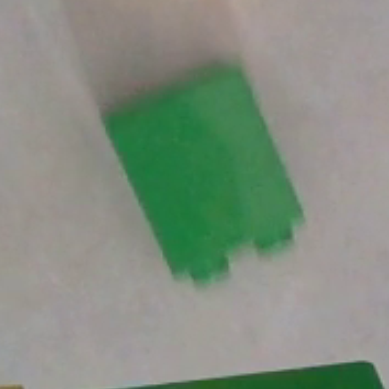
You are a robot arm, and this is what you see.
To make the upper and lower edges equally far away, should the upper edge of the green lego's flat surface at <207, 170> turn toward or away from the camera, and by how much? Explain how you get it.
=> Normal (right, down, forward): x=0.12, y=0.15, z=-0.98
Result: Turn it 7 deg away from the camera.
